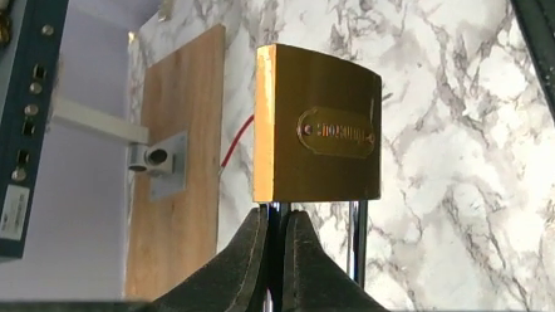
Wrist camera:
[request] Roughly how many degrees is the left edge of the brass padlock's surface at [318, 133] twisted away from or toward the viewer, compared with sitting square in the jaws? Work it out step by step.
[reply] Normal (right, down, forward): x=0.63, y=0.01, z=-0.77
Line between the fingertips: x=1.00, y=0.00, z=-0.05
Result: 42° toward.
